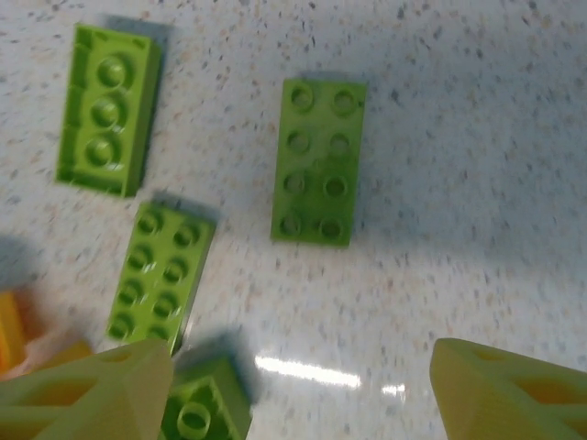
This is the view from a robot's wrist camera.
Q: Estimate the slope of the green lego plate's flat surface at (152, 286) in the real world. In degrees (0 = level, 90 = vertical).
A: 3 degrees
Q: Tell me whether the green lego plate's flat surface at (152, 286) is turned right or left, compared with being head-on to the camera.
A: left
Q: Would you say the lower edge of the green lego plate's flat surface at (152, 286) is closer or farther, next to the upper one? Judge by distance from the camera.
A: farther
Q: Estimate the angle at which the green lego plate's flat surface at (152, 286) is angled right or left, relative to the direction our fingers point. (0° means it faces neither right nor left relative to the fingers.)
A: left by 4 degrees
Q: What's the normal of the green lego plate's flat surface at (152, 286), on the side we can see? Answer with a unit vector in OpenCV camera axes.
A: [-0.07, 0.12, -0.99]
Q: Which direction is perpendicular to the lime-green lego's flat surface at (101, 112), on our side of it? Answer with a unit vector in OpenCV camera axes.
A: [-0.03, 0.15, -0.99]
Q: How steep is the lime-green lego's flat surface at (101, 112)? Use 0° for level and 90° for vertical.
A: 6 degrees
